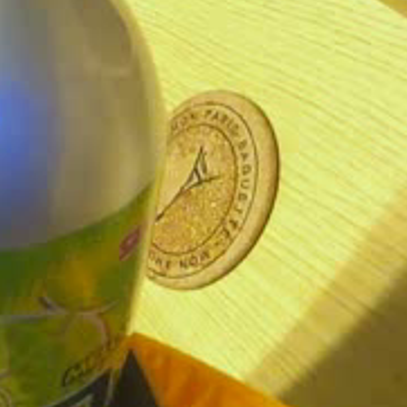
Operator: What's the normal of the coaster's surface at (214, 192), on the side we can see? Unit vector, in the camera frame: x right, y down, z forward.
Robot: (-0.69, -0.21, -0.70)
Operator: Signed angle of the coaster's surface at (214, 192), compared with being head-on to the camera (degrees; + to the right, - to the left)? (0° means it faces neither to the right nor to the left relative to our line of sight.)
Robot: -44
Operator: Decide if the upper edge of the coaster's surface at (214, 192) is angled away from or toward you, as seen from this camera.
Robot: away
